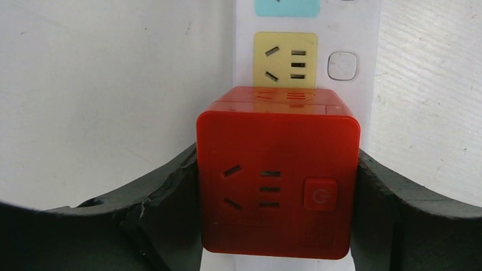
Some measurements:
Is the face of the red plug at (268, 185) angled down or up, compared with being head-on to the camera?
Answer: Down
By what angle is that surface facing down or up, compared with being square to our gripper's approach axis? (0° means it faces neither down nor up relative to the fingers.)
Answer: Up by 40 degrees
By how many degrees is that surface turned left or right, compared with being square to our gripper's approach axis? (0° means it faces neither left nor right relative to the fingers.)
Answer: Left by 3 degrees
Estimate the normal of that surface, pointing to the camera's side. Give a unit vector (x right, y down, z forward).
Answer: x=-0.17, y=0.25, z=-0.95
